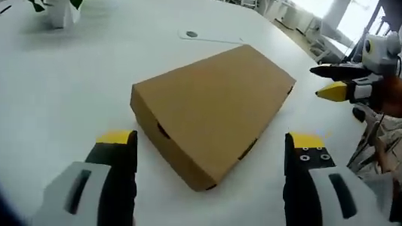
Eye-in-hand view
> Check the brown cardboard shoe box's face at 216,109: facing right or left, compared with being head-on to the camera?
Right.
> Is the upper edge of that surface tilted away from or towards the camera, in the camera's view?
Away from the camera.
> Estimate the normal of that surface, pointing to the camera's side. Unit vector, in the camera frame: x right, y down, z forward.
(0.25, -0.56, -0.79)
